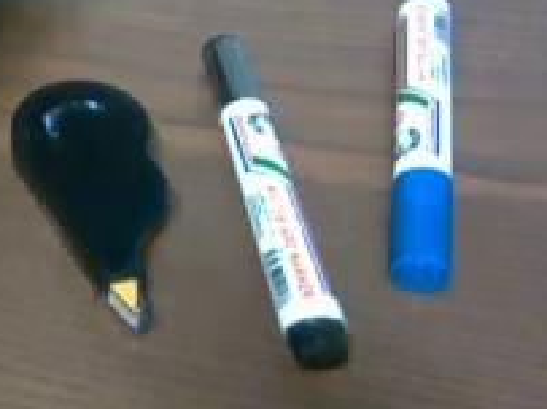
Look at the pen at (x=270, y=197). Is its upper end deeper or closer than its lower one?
deeper
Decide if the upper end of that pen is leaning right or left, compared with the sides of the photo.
left
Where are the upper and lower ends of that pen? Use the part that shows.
(x=219, y=35) and (x=323, y=367)
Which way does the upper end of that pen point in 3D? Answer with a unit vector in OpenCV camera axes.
(-0.20, -0.71, 0.67)
